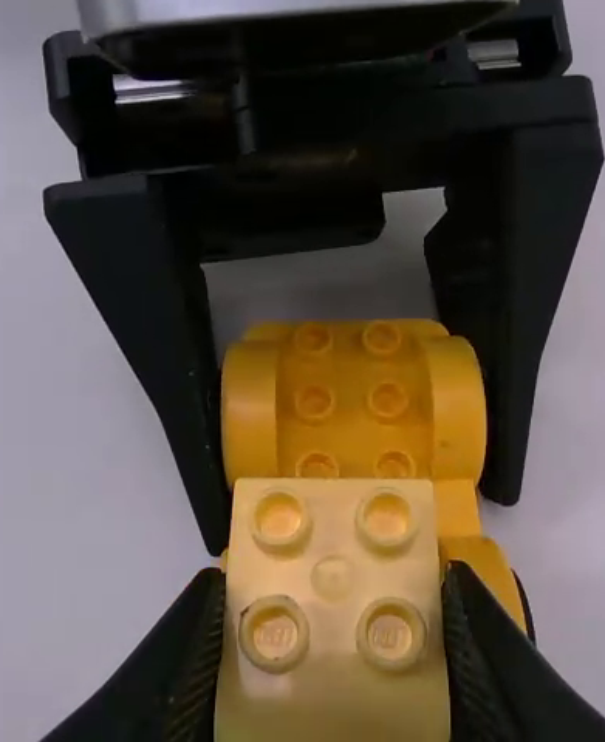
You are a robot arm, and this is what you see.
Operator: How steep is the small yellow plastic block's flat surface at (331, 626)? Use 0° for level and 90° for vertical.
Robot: 2 degrees
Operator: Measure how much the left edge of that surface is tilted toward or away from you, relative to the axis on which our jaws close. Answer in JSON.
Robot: {"direction": "away", "degrees": 1}
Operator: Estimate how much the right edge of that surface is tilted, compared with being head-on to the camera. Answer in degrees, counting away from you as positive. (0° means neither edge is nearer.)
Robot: -1
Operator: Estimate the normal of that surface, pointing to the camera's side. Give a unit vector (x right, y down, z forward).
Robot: [-0.07, -0.50, -0.86]
